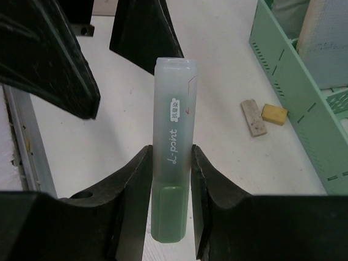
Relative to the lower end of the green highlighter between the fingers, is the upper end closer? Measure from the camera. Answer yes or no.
yes
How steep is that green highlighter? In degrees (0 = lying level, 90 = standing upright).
33°
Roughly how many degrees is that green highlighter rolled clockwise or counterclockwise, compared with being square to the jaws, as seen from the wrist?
CW by 4°
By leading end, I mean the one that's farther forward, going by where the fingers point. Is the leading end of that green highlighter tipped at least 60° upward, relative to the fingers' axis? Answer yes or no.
no
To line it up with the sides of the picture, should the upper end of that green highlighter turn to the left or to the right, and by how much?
turn it left by 3°
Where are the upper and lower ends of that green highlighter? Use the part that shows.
(177, 58) and (167, 242)
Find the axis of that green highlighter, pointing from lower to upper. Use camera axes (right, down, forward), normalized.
x=0.05, y=-0.97, z=-0.24
